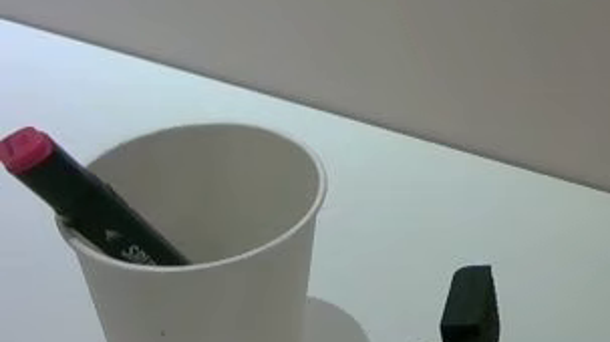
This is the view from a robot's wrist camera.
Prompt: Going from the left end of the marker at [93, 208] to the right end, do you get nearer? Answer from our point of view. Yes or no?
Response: no

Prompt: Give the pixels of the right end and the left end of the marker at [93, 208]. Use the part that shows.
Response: [174, 275] and [7, 135]

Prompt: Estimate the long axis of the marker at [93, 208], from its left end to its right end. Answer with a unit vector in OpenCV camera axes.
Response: (0.47, 0.60, 0.65)

